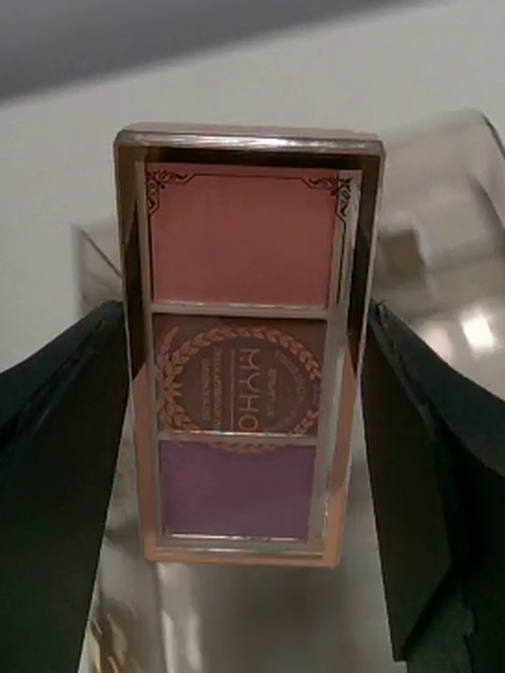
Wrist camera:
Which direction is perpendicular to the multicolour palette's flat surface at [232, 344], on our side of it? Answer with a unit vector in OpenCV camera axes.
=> x=-0.02, y=0.54, z=-0.84
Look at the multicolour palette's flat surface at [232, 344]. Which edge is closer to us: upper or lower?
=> upper
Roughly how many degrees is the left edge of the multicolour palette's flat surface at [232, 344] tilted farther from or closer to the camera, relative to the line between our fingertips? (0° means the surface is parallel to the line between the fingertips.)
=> 1 deg closer
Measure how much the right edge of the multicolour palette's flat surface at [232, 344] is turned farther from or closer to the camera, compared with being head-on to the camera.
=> 3 deg closer
